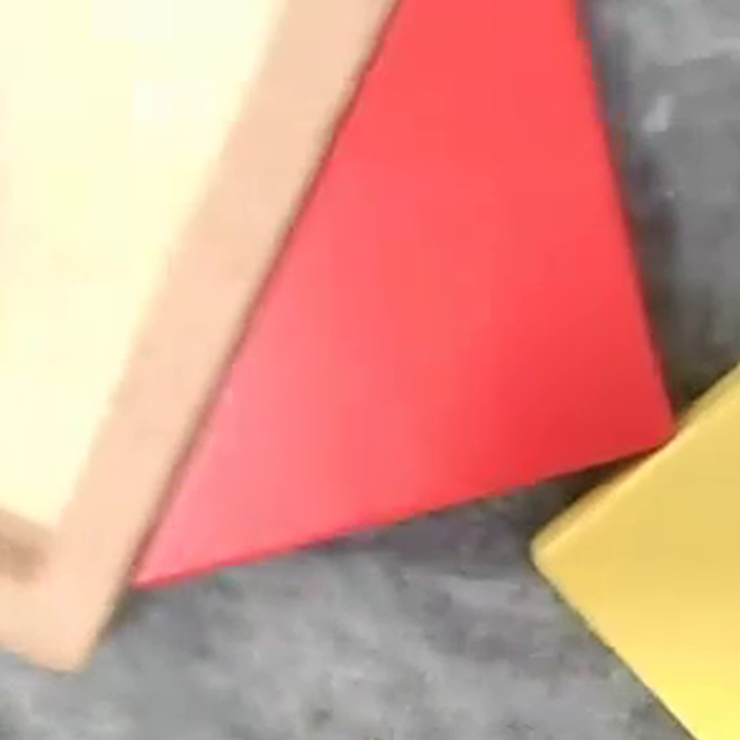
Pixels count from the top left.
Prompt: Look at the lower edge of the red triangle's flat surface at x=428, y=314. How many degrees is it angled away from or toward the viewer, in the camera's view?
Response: 7 degrees away from the viewer

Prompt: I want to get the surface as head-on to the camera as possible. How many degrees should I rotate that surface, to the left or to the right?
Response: Turn it 6 degrees to the right

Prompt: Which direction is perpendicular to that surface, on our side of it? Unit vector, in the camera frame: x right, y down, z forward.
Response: [-0.15, 0.18, -0.97]

